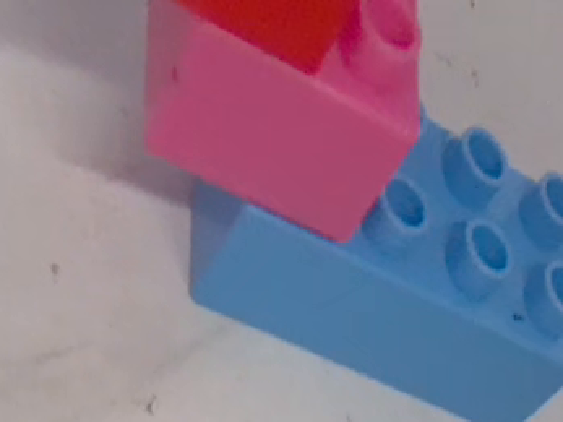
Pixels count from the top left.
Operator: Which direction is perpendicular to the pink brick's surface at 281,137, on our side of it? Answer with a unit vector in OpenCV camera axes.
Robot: x=-0.01, y=0.71, z=-0.71
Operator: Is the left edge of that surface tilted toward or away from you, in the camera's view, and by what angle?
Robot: 0°.
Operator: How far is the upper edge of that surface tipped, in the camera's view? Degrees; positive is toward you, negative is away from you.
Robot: 42
